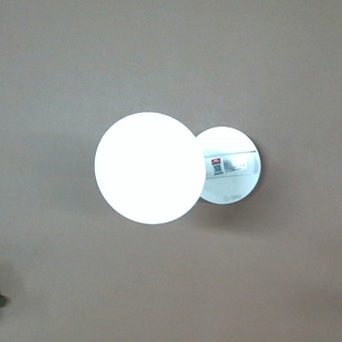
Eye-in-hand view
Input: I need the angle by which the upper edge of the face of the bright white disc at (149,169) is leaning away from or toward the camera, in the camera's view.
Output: 0°.
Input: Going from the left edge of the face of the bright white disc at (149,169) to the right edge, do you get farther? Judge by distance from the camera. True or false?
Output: False.
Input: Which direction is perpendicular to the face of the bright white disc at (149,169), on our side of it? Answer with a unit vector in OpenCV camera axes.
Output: [-0.12, 0.00, -0.99]
